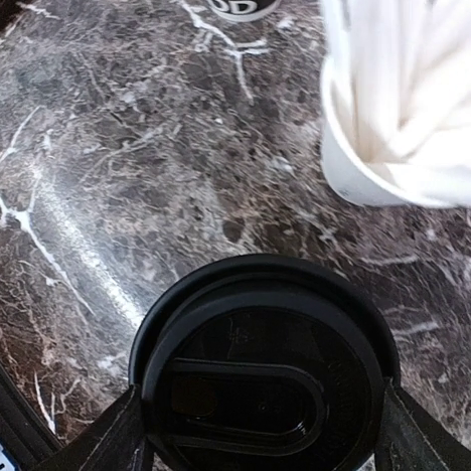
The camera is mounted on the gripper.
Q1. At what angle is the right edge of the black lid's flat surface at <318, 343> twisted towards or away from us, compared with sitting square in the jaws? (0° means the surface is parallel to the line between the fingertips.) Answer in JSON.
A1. {"direction": "towards", "degrees": 1}

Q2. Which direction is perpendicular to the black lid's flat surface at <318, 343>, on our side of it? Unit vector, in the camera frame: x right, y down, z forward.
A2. x=-0.11, y=-0.06, z=-0.99

